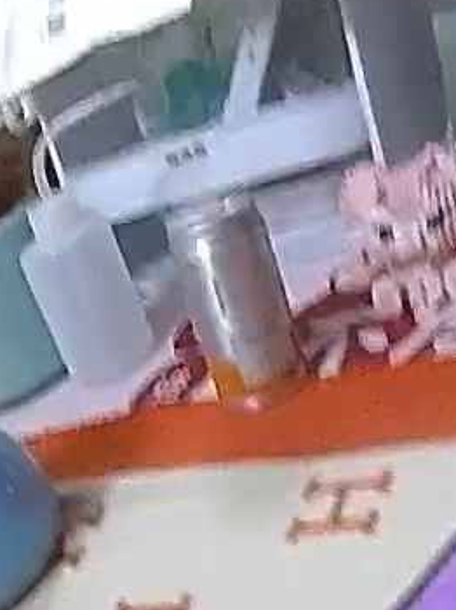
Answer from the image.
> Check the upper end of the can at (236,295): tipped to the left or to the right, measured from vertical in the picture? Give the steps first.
Ends: upper (213,191); lower (262,398)
Result: Left.
